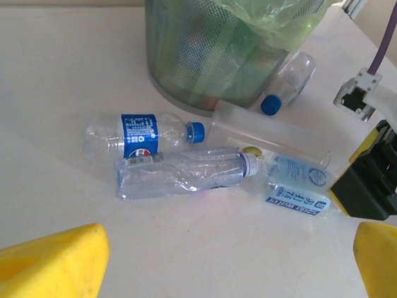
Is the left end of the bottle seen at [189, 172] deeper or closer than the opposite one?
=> Closer.
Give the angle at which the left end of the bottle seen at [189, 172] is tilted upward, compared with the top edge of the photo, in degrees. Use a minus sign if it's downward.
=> -6
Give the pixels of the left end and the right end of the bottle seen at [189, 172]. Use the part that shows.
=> [115, 180] and [258, 164]
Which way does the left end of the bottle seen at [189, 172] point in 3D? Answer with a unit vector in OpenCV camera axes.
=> x=-0.95, y=0.07, z=-0.31
